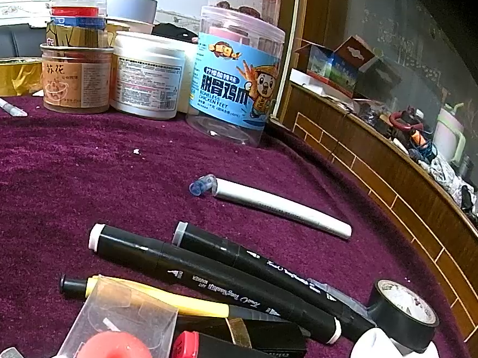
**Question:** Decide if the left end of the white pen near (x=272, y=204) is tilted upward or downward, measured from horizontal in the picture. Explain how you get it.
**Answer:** Ends: left (x=189, y=180); right (x=351, y=236)
Result: Up

